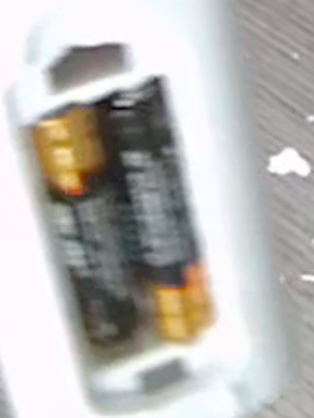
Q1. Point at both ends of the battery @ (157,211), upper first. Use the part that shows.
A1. (130,86) and (185,341)

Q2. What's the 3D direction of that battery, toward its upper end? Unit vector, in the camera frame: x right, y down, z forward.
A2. [-0.20, -0.80, -0.56]

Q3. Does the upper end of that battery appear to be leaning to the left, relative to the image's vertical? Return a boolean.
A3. true

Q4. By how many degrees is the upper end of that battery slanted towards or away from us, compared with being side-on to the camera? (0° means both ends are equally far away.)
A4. 35° towards

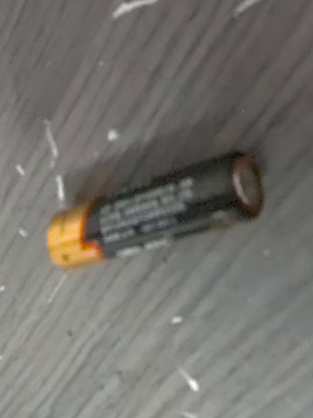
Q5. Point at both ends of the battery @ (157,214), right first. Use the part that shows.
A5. (261,179) and (49,250)

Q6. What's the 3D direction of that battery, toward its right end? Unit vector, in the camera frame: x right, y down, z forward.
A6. [0.77, -0.23, -0.60]

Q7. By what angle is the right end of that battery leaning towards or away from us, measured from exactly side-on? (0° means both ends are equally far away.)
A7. 38° towards

